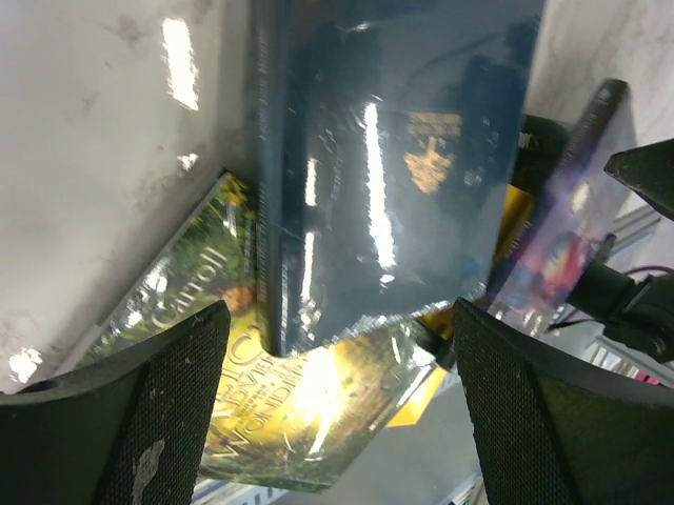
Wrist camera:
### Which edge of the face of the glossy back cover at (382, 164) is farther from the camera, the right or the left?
Right.

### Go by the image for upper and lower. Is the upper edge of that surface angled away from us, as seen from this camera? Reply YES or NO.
NO

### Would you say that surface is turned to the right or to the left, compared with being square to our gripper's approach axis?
Right.

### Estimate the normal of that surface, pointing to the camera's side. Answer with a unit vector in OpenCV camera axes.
[0.54, 0.33, -0.77]

